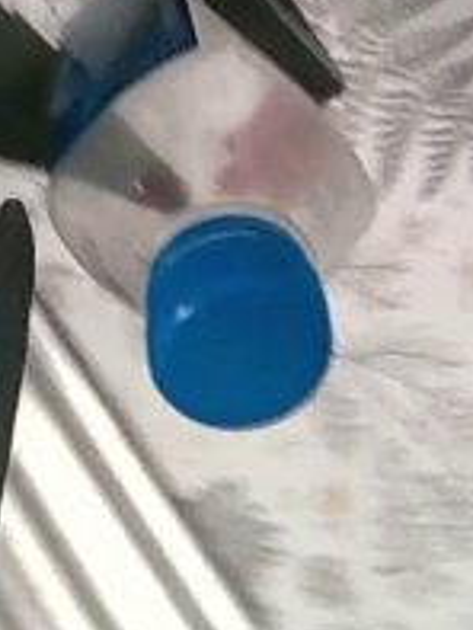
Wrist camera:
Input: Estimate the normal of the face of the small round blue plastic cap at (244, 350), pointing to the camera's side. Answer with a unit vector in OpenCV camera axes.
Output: (0.04, 0.41, -0.91)
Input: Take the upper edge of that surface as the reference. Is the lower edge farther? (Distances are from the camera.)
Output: Yep.
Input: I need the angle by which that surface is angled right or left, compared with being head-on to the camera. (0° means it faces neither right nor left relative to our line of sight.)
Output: Right by 3 degrees.
